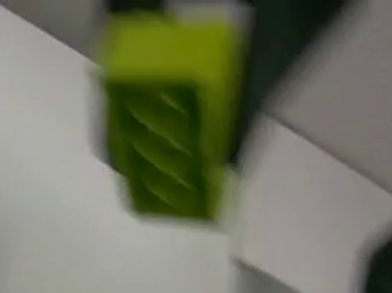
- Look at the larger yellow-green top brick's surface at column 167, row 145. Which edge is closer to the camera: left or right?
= Right
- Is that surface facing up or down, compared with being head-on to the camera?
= Down
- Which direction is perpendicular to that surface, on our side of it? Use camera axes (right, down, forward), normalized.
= [-0.14, 0.53, -0.84]
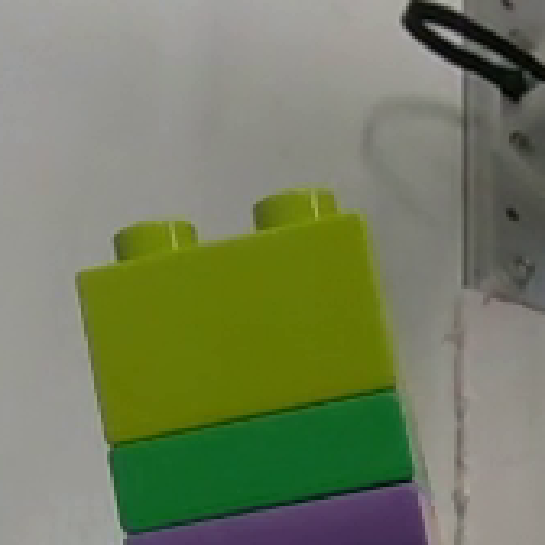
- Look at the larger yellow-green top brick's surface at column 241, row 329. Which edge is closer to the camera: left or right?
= Right
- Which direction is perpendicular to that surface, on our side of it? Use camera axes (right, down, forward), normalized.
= [-0.16, -0.19, -0.97]
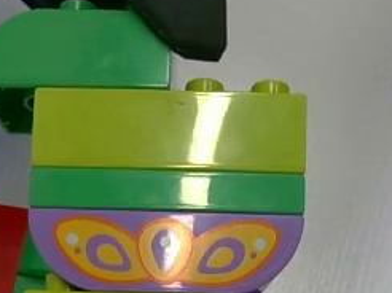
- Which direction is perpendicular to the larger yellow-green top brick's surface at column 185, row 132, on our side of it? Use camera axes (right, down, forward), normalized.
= [0.01, -0.35, -0.94]
